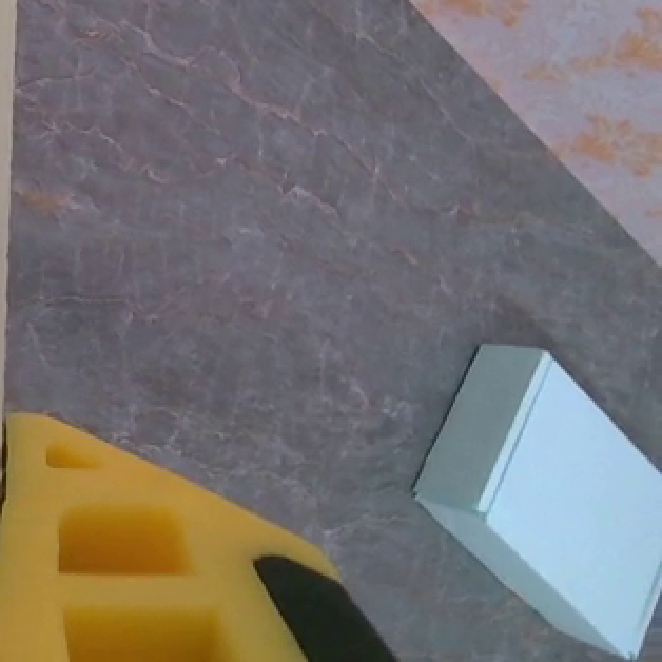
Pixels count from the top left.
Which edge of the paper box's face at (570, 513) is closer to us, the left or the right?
Left.
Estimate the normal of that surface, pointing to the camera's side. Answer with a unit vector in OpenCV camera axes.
[0.70, 0.07, -0.71]
